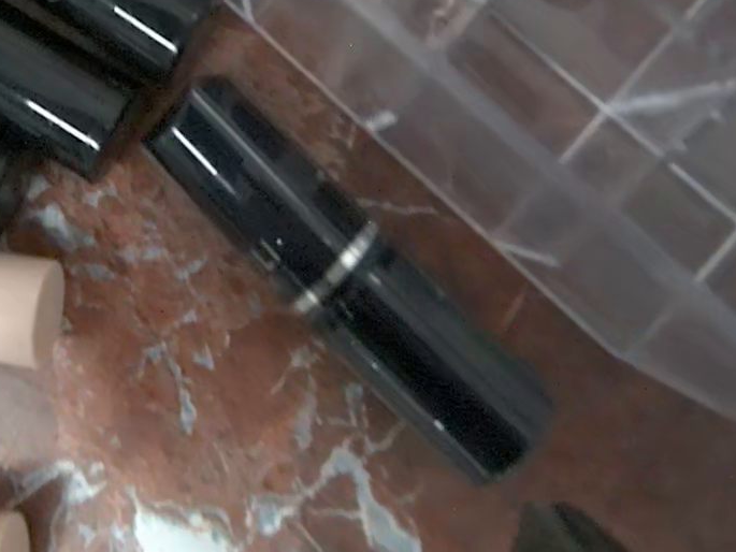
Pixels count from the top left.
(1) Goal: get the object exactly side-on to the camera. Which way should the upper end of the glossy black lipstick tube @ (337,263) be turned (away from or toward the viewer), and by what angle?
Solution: Turn it 8 degrees away from the viewer
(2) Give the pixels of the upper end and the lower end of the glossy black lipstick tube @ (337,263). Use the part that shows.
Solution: (182,99) and (522,458)
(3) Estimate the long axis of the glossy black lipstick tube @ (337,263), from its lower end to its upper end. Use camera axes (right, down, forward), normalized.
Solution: [-0.70, -0.69, -0.17]
